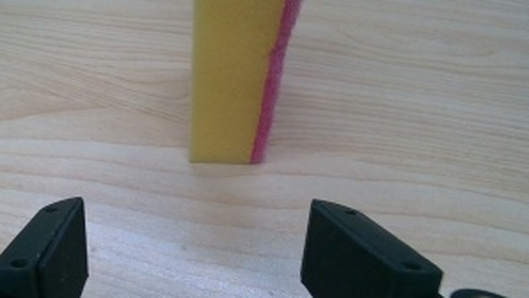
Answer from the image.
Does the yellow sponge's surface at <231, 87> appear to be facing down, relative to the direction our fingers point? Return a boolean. true
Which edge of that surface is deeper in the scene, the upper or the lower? the lower edge
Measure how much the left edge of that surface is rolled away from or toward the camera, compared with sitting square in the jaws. 6 degrees away from the camera
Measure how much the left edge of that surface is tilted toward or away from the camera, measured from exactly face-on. 1 degree toward the camera
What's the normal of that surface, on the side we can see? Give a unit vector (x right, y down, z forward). x=0.06, y=0.73, z=-0.68
